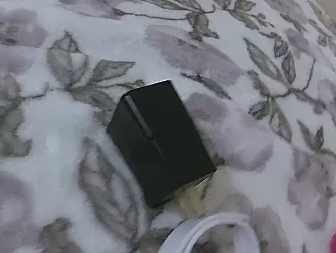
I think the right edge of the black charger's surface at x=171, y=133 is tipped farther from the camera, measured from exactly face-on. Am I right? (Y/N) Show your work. Normal (right, down, forward): x=0.38, y=-0.42, z=-0.83
Result: Y
